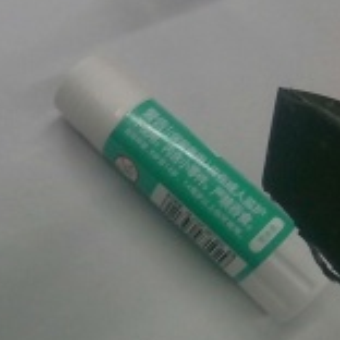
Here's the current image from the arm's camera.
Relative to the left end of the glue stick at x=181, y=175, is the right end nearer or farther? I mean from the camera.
Nearer.
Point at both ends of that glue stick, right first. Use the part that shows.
x=314, y=298 and x=71, y=72
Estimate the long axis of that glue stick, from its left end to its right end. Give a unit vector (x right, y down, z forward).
(0.71, 0.68, -0.16)
